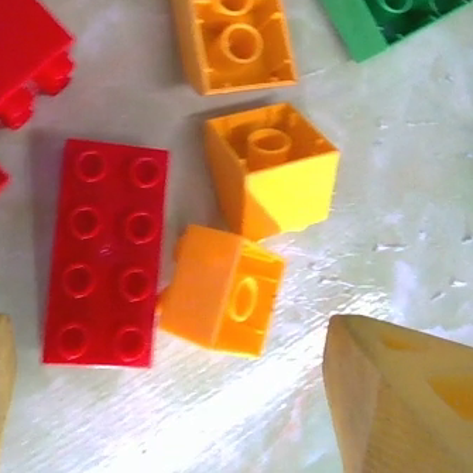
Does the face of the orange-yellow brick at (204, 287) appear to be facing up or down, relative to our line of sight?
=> Up
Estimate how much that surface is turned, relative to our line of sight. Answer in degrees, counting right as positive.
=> -30
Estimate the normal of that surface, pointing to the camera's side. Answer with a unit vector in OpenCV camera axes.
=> x=-0.45, y=-0.22, z=-0.87
